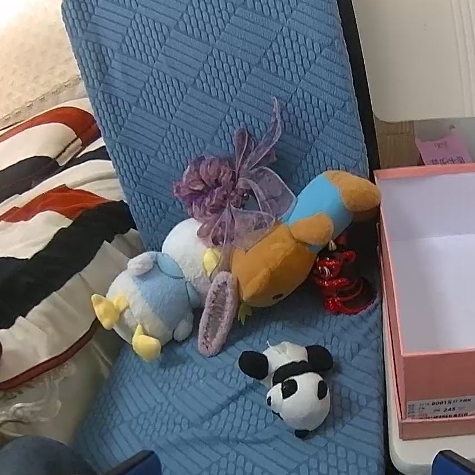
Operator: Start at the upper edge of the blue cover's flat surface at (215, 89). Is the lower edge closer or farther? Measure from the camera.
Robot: farther
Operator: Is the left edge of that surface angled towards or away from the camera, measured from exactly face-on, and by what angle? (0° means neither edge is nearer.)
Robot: away from the camera by 20 degrees
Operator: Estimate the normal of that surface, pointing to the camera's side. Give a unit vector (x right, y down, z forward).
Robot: [-0.29, 0.48, -0.83]
